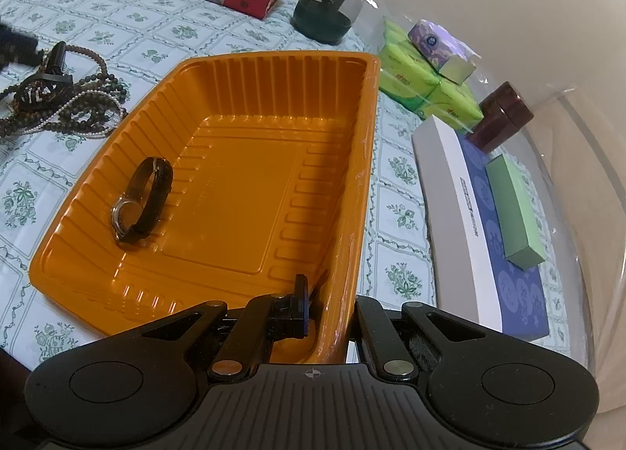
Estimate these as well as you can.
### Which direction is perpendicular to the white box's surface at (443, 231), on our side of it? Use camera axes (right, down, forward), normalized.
x=-0.81, y=-0.34, z=-0.48

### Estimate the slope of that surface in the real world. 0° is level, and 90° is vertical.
81°.

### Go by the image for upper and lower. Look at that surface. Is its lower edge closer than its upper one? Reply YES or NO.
YES

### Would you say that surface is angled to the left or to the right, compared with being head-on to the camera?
Left.

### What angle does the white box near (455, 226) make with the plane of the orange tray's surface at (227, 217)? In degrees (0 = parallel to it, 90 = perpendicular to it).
2°.

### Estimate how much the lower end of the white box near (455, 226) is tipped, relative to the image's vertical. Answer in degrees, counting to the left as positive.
-11

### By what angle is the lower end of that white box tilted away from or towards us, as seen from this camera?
33° towards.

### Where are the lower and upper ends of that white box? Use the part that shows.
(471, 338) and (427, 117)

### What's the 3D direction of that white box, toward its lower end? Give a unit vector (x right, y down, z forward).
x=-0.07, y=0.86, z=-0.51

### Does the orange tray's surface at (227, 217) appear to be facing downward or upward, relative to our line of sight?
Up.

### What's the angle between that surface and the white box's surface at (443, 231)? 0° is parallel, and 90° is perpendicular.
51°.

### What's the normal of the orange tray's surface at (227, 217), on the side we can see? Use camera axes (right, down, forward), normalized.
x=-0.05, y=-0.53, z=-0.84

